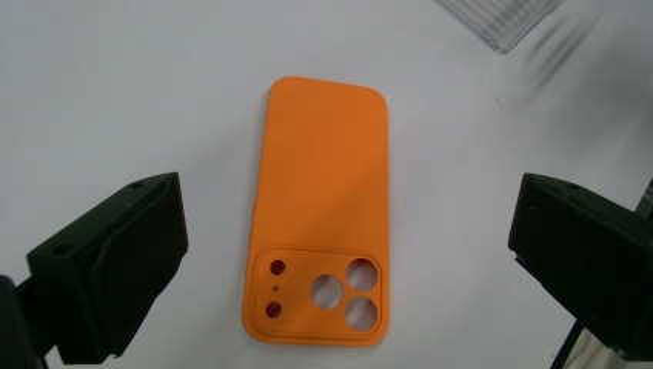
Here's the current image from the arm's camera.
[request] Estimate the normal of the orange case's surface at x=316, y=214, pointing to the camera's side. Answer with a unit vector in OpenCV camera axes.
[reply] (0.17, -0.33, -0.93)
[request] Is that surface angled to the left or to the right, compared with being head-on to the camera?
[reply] Right.
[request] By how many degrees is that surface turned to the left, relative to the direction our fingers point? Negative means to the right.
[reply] -12
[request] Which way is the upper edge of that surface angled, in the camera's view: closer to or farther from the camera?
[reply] Farther.
